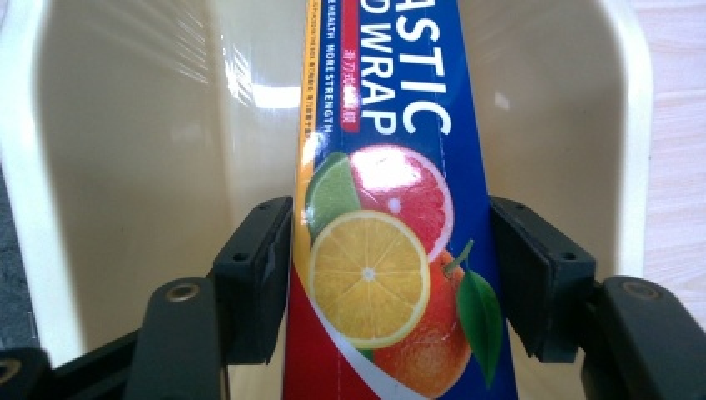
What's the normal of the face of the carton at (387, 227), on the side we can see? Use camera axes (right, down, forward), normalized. [0.04, -0.30, -0.95]
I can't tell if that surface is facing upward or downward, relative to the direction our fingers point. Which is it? up
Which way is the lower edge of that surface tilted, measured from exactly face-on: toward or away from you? toward
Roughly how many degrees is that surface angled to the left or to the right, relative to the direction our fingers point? right by 3 degrees
